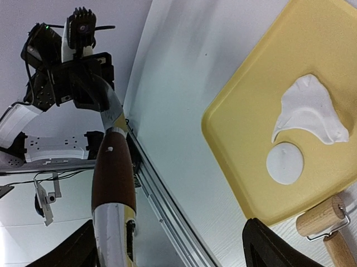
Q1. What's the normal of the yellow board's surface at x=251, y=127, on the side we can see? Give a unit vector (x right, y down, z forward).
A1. [-0.81, 0.03, -0.58]

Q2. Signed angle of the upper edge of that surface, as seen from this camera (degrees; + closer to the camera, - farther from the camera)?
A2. 0

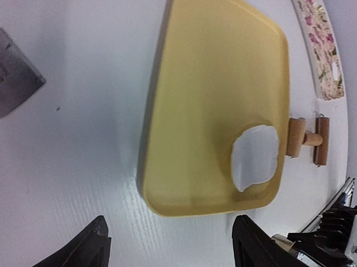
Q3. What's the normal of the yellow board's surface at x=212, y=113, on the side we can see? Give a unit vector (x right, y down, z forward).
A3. [0.41, 0.03, -0.91]

